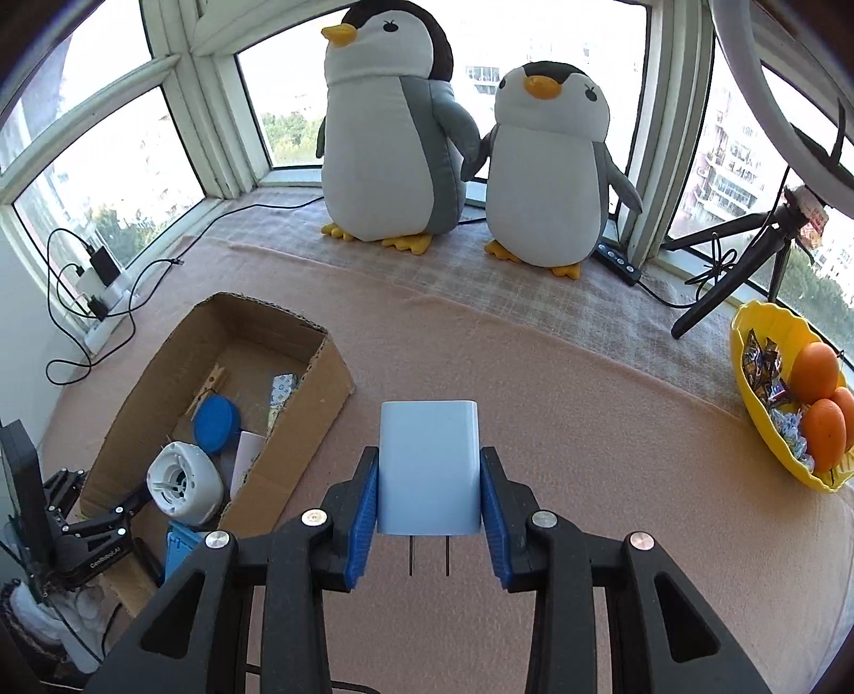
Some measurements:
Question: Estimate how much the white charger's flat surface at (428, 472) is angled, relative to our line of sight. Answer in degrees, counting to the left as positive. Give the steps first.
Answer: Normal (right, down, forward): (-0.08, -0.47, -0.88)
Result: 5

